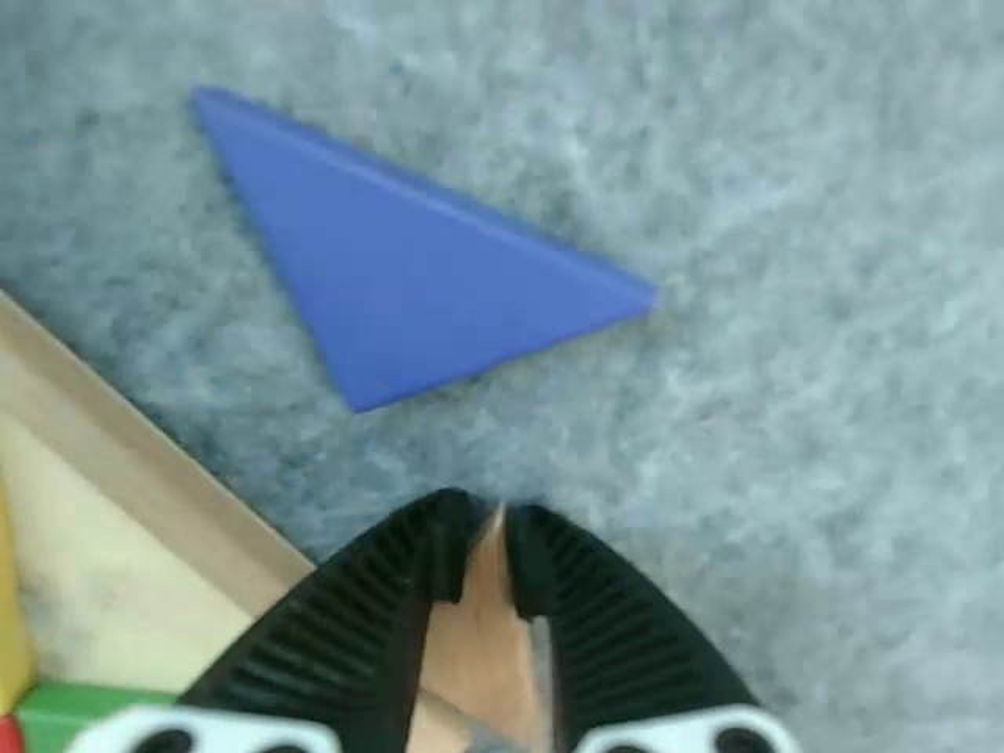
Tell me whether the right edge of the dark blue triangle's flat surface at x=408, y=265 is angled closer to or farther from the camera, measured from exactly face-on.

Closer to the camera

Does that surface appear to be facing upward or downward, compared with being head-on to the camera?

Downward

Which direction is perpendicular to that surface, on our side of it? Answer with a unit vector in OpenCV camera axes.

[-0.13, 0.34, -0.93]

